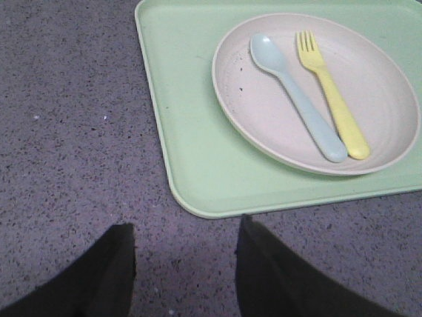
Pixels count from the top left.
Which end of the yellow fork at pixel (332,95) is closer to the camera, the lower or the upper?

the lower end

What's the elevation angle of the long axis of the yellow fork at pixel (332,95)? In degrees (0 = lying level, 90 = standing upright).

2°

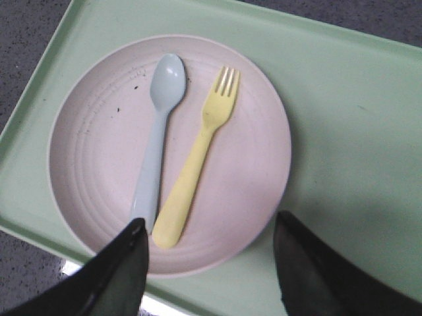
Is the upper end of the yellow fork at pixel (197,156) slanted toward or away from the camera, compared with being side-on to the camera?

away

